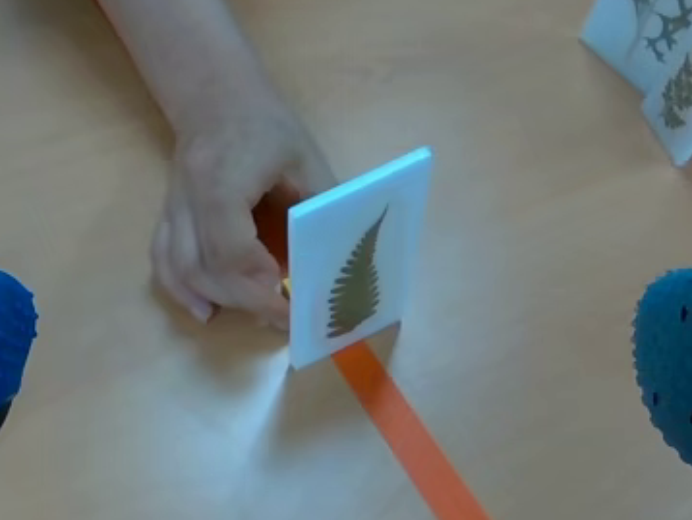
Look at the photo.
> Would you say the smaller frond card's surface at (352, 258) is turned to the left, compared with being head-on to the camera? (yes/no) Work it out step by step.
Normal (right, down, forward): (0.57, 0.63, -0.53)
Result: no
